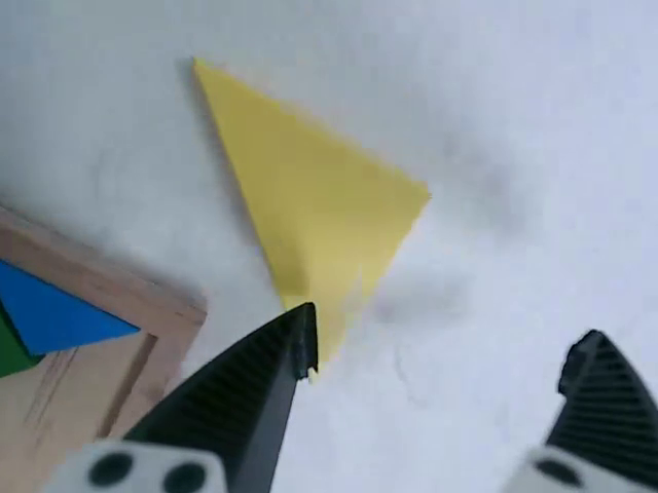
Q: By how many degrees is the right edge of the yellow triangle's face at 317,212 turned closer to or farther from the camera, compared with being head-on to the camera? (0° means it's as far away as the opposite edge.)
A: 0°
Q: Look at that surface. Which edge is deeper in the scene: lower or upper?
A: the lower edge
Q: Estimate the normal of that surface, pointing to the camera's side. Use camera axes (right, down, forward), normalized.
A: [0.02, 0.32, -0.95]
